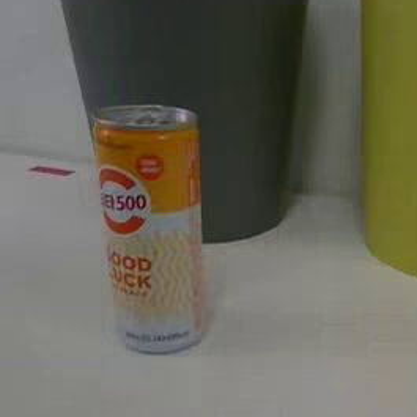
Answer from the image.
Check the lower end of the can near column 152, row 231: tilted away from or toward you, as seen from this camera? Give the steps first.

Ends: lower column 160, row 352; upper column 145, row 105
Axis, upper to lower (right, down, forward): x=0.00, y=0.95, z=0.32
Result: Away from me.

